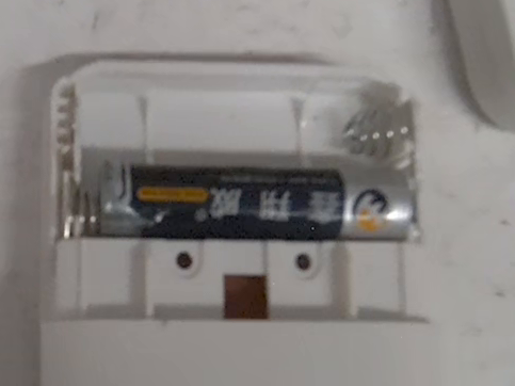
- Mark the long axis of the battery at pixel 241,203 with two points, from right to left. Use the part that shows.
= 415,204 and 82,202
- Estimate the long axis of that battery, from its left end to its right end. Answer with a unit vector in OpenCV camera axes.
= [0.95, 0.02, 0.30]
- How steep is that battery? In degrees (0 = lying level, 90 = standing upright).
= 2 degrees.
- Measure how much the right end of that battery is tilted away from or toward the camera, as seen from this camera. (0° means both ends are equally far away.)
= Away by 17 degrees.
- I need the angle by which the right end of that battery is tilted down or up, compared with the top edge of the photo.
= 0 degrees.
